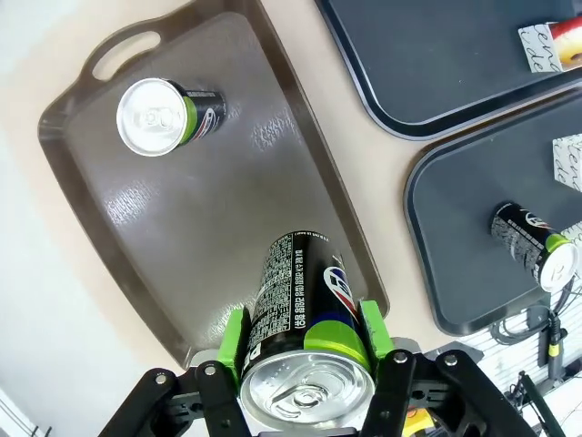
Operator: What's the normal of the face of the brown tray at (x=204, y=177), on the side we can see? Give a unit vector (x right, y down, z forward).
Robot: (-0.04, 0.37, -0.93)
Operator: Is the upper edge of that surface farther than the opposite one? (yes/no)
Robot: No.
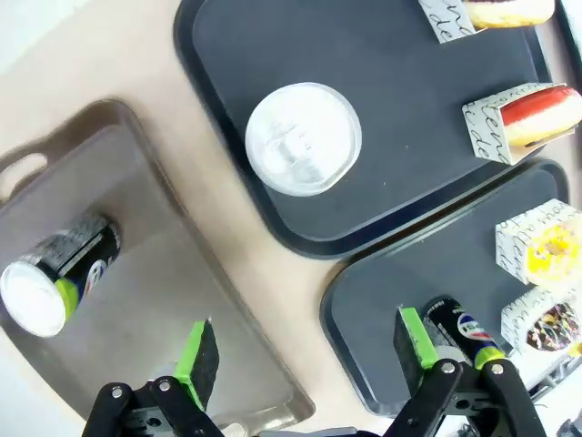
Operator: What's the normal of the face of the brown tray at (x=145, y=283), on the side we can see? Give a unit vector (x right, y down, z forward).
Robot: (0.12, 0.31, -0.94)
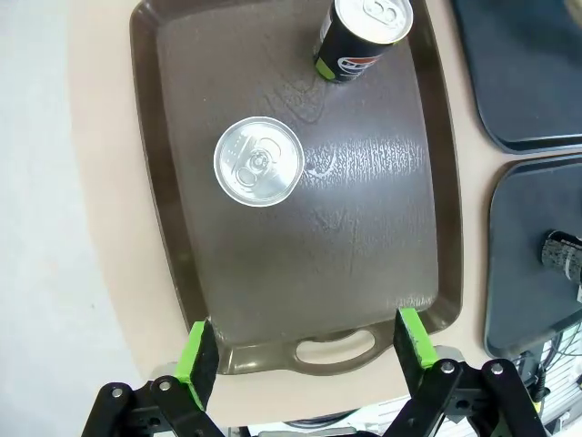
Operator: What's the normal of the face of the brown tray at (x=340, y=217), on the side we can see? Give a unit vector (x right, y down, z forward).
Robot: (0.05, 0.18, -0.98)
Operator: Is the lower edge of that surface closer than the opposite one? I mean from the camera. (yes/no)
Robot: No.
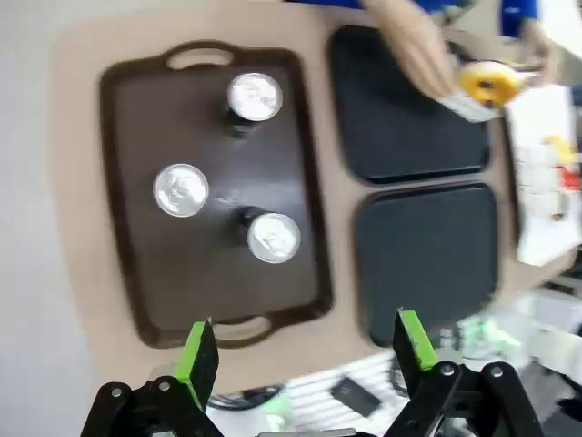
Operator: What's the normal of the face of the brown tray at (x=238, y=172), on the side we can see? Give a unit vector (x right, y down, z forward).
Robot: (0.26, 0.08, -0.96)
